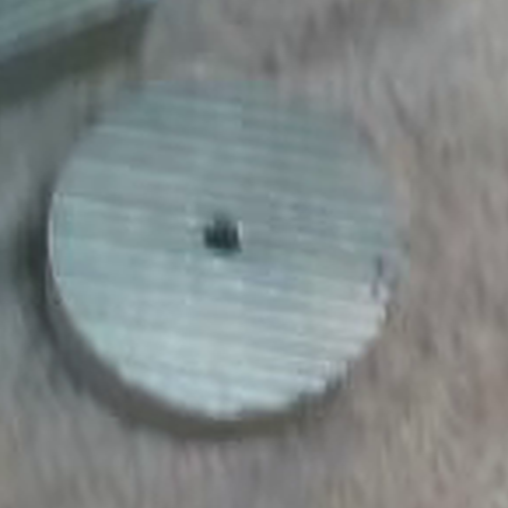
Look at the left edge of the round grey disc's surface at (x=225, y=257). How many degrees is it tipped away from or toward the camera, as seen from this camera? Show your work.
Normal (right, down, forward): x=0.11, y=-0.22, z=-0.97
Result: toward by 6 deg
